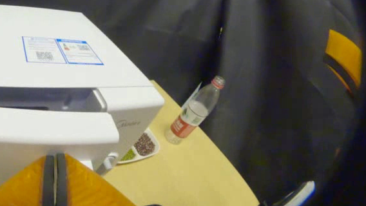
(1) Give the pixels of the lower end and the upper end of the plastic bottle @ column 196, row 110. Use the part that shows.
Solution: column 168, row 141 and column 221, row 76
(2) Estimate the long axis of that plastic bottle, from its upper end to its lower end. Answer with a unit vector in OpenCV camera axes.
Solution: (-0.54, 0.76, 0.35)
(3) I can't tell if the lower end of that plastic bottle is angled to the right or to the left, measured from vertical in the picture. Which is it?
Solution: To the left.
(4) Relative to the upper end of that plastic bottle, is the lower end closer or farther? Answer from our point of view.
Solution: Farther.
